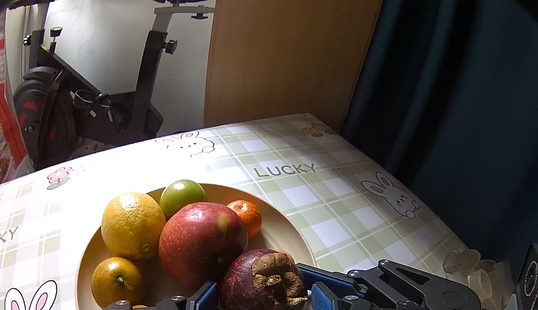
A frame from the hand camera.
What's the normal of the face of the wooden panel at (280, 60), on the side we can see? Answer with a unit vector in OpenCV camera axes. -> x=0.04, y=0.54, z=-0.84
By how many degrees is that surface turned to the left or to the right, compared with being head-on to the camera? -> To the right by 5°
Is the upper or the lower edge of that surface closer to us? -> The upper edge
